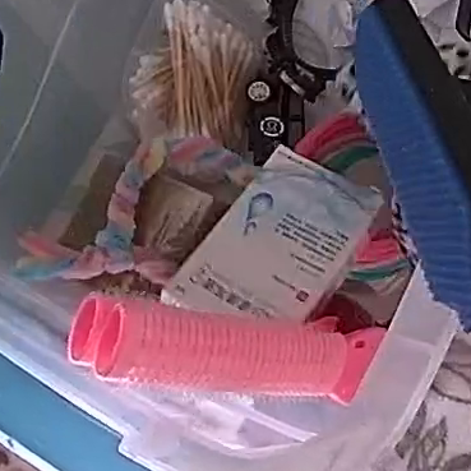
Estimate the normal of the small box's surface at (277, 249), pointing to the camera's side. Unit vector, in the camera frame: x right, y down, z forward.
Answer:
(-0.16, -0.26, -0.95)
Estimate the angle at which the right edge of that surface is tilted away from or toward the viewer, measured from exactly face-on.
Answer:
7° toward the viewer
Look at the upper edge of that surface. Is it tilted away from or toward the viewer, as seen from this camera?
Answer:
away from the viewer
